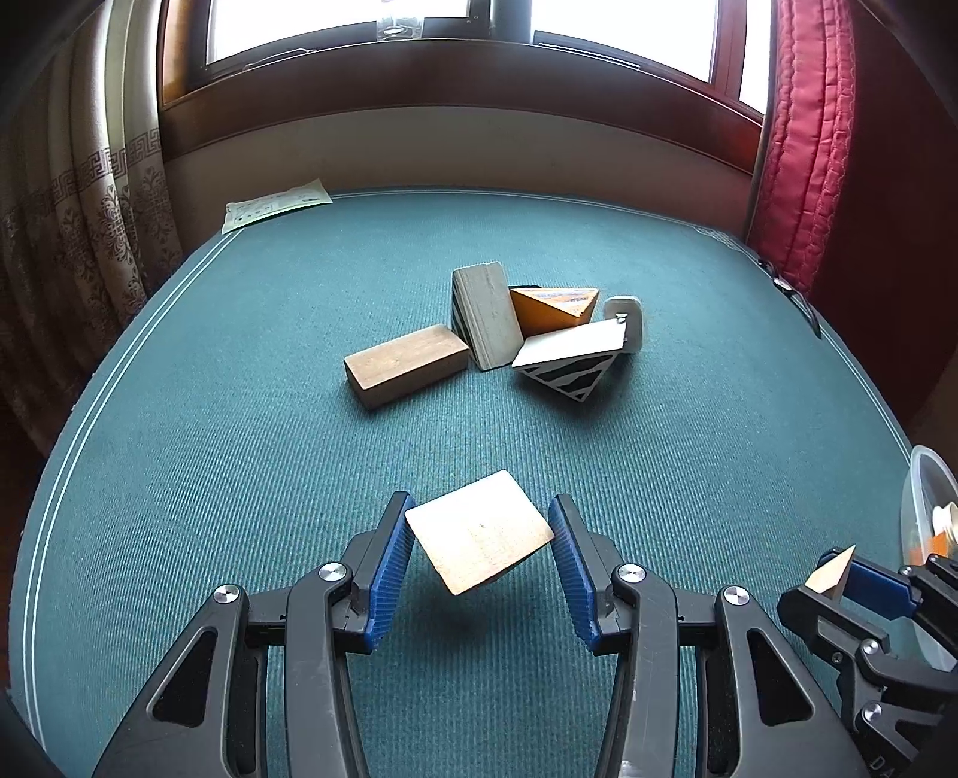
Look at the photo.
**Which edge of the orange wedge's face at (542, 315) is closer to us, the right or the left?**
Right.

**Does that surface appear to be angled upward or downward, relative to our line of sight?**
Down.

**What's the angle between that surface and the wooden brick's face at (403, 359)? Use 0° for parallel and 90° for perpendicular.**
83°.

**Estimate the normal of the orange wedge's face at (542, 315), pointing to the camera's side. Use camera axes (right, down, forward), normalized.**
[-0.52, 0.48, -0.71]

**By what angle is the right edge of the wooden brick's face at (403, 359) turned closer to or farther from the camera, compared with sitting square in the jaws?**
Farther by 4°.

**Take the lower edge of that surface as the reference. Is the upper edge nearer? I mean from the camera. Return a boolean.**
False

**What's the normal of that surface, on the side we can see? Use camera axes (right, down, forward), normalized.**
[0.08, -0.70, -0.71]

